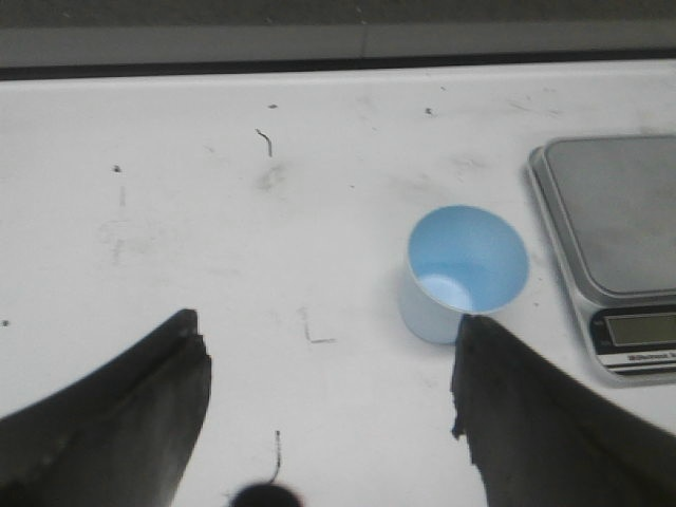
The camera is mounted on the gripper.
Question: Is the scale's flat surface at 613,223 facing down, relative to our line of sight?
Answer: No.

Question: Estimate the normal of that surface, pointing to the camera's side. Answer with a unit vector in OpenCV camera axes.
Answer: [0.02, -0.46, -0.89]

